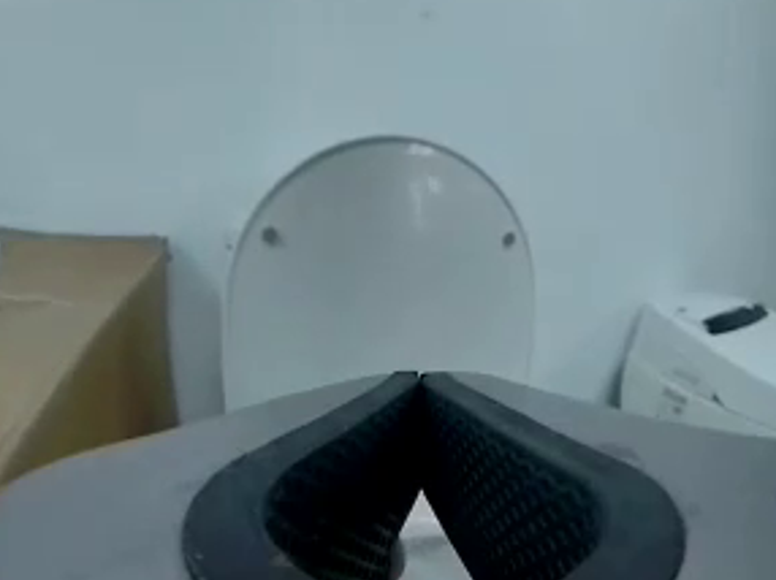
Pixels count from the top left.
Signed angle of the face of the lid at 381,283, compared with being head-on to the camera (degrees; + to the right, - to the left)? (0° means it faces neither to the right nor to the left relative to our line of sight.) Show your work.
Normal (right, down, forward): [0.32, 0.25, -0.92]
Result: 18
